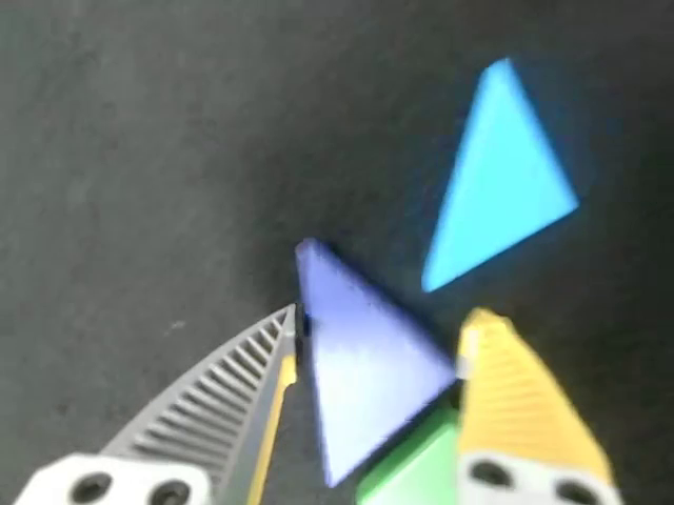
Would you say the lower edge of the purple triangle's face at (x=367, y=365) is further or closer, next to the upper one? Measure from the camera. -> Further.
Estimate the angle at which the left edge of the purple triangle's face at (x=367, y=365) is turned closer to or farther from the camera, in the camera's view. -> Farther by 4 degrees.
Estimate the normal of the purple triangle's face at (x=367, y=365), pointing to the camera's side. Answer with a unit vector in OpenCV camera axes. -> [-0.12, 0.29, -0.95]
